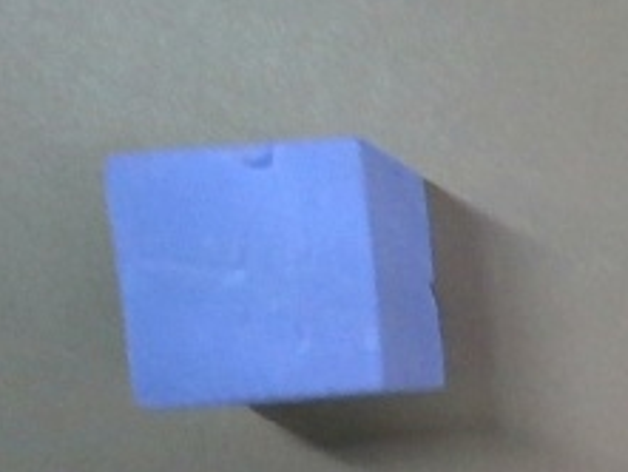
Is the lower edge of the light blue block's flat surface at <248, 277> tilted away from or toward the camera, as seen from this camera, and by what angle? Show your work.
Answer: Normal (right, down, forward): [-0.33, -0.12, -0.94]
Result: Toward by 5 degrees.
